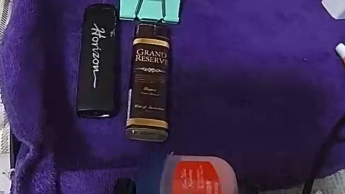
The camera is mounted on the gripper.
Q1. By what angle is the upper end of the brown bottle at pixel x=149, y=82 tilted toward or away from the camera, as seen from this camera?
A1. 34 degrees away from the camera

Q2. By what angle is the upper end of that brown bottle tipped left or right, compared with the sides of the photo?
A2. 1 degree right

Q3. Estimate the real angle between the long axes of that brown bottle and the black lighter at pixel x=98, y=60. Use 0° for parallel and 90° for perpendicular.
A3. 4 degrees

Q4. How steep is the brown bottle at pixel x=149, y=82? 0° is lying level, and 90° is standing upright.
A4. 0 degrees

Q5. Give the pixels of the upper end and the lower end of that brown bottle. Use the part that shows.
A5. x=151, y=23 and x=148, y=141

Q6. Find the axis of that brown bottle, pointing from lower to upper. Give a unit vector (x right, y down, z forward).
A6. [-0.02, -0.86, 0.51]

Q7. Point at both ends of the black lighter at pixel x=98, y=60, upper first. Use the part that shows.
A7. x=102, y=3 and x=96, y=118

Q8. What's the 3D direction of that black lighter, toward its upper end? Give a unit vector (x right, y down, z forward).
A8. [-0.08, -0.88, 0.47]

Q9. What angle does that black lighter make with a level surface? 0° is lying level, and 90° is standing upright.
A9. 1 degree

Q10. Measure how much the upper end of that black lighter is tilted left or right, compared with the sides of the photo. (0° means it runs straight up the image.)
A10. 3 degrees right

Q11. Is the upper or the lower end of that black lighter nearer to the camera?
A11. the lower end

